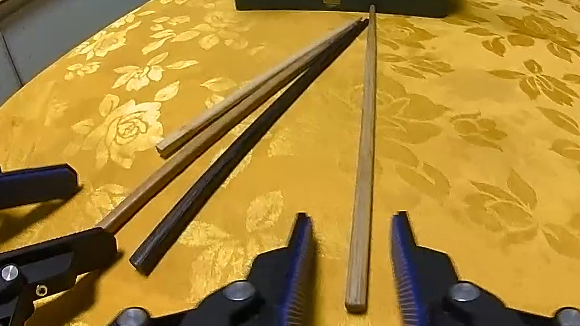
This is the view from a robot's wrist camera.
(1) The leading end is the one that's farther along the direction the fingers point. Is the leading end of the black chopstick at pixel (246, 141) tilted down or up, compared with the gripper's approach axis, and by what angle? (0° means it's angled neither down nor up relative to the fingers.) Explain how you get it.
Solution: Ends: upper (366, 20); lower (136, 269)
Axis, lower to upper (right, down, forward): x=0.48, y=-0.63, z=0.61
Fingers: x=0.16, y=-0.32, z=0.93
Result: 24° up.
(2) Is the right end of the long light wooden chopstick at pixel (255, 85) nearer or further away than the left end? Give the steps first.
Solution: Ends: right (356, 24); left (158, 153)
Axis, left to right (right, down, forward): x=0.65, y=-0.58, z=0.50
Result: Further away.
